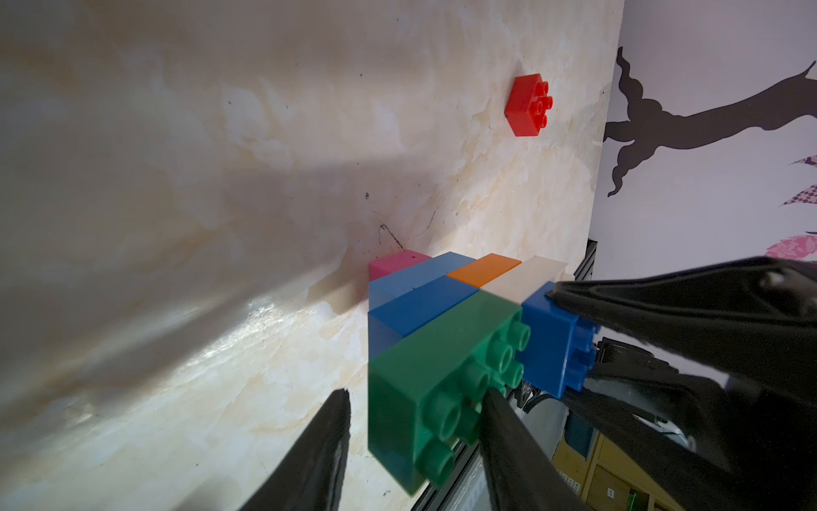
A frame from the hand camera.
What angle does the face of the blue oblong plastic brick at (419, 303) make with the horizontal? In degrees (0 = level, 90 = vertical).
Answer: 90 degrees
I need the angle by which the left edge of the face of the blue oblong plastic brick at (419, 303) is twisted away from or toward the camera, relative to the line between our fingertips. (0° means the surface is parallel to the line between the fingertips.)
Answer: Toward by 1 degree
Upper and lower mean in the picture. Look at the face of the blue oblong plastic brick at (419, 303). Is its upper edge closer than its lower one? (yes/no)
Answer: No
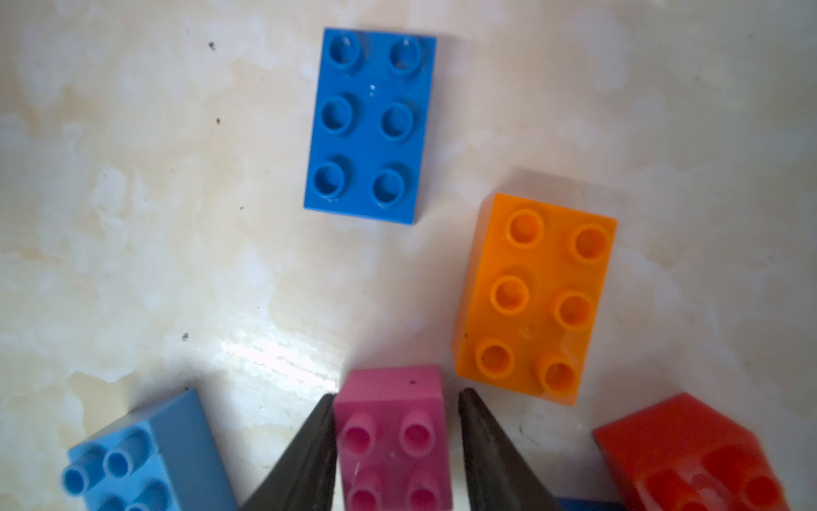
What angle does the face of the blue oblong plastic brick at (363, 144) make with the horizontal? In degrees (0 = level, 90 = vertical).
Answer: 1 degree
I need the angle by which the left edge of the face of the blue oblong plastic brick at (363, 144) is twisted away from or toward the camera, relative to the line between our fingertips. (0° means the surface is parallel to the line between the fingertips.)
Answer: Away by 4 degrees
